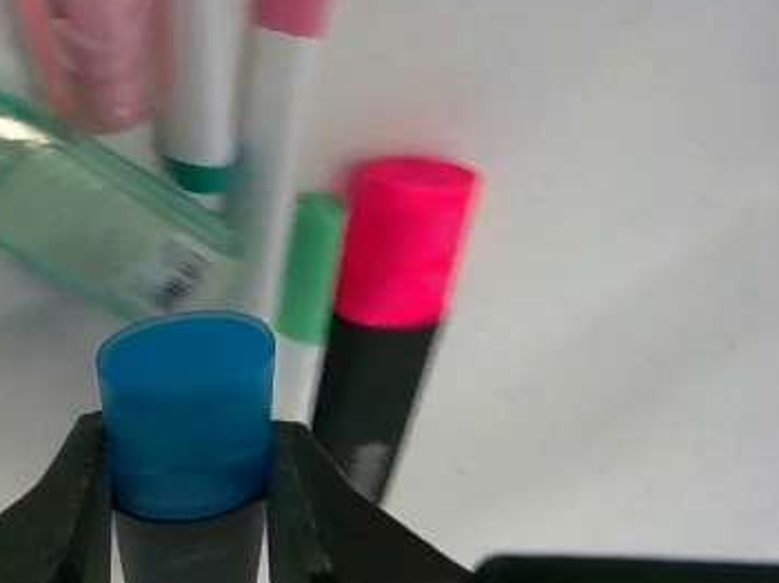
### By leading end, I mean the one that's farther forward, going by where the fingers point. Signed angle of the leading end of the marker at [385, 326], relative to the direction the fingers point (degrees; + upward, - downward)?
72

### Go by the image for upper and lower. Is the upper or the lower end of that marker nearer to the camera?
Upper.

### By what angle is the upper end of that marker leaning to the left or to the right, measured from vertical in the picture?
Right by 13°.

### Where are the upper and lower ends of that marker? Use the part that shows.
[425, 157] and [345, 495]

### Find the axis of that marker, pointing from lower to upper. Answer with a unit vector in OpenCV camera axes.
(0.20, -0.87, -0.45)

